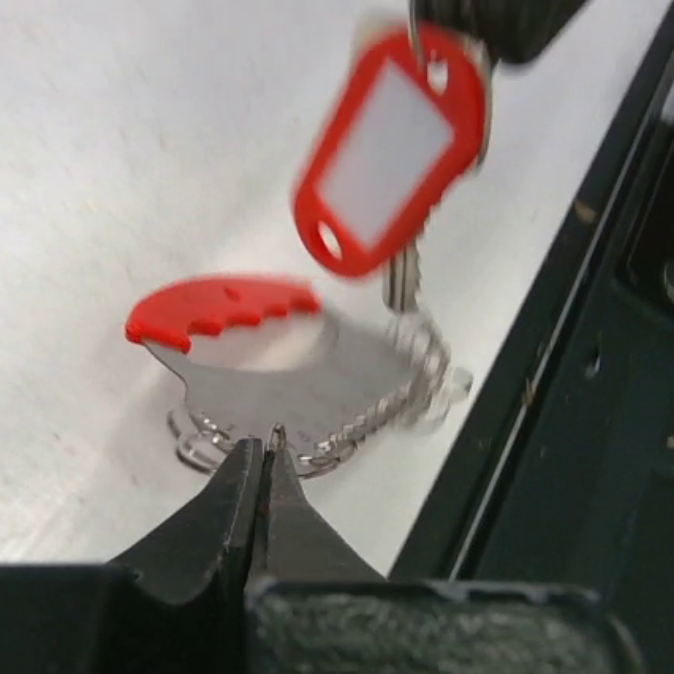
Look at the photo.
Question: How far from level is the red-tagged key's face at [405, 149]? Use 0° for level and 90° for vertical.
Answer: 84°

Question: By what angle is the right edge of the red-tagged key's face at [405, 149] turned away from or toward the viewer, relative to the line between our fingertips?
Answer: 48° toward the viewer

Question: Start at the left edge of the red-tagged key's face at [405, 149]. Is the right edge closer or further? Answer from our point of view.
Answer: closer

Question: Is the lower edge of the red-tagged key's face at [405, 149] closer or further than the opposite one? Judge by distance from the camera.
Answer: further

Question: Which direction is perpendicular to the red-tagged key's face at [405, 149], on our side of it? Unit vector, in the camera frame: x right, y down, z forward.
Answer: (-0.71, 0.41, -0.58)

